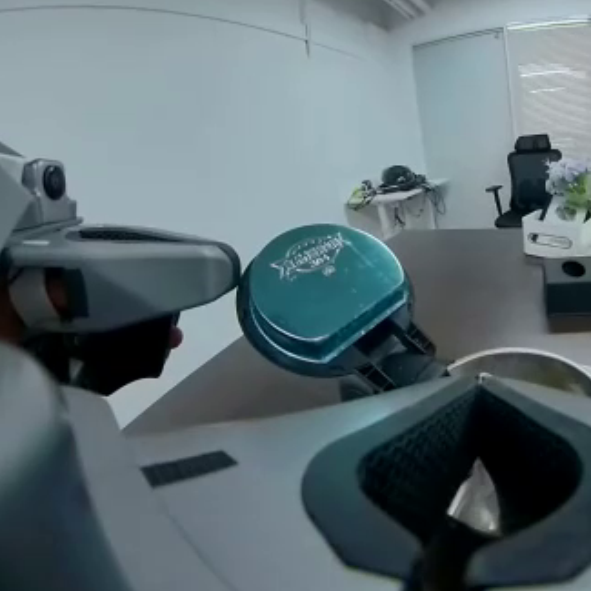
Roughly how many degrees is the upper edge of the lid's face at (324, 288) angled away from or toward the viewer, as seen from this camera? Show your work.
Normal (right, down, forward): [-0.06, -0.57, -0.82]
Result: 36 deg away
